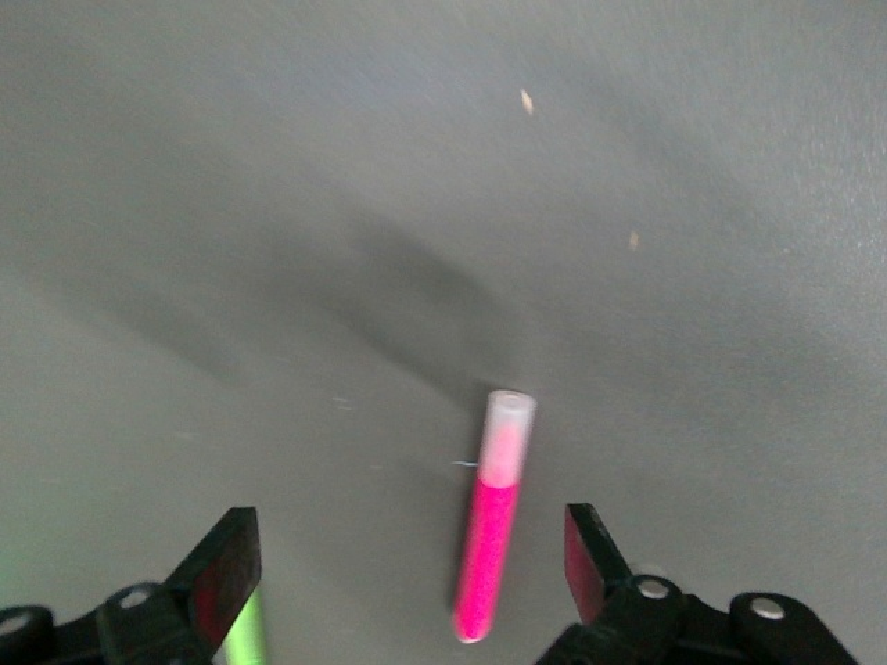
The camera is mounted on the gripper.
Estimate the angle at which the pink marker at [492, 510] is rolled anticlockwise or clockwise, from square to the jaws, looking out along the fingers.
7° clockwise
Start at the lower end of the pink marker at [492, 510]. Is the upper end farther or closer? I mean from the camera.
Closer
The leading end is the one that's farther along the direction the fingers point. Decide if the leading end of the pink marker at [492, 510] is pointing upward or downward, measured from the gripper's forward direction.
Down
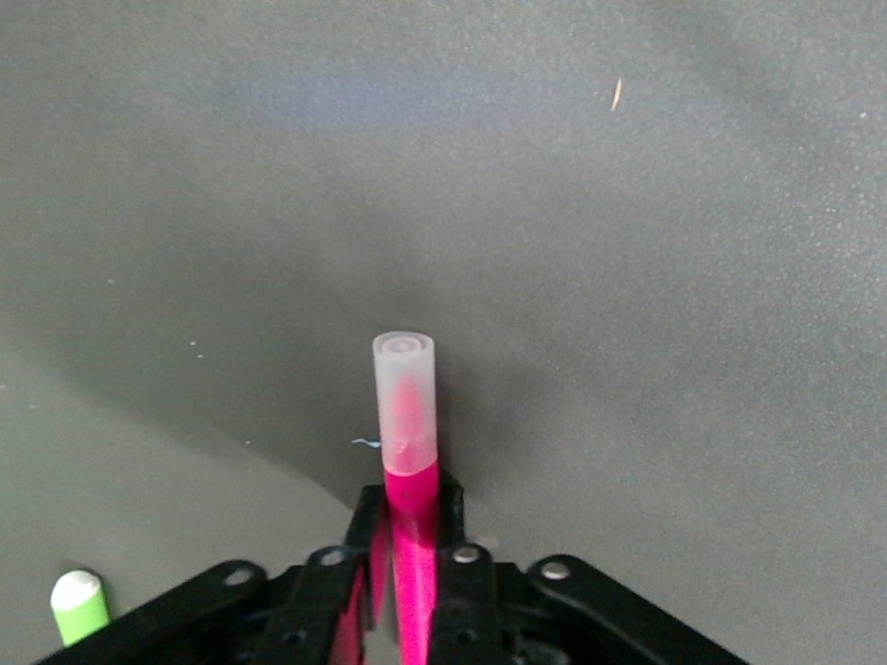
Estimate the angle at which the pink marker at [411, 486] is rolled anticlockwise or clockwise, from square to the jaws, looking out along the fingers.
0°
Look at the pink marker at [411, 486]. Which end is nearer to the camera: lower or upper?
Upper
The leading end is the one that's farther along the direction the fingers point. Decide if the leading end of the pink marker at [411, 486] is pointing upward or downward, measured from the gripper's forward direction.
Down
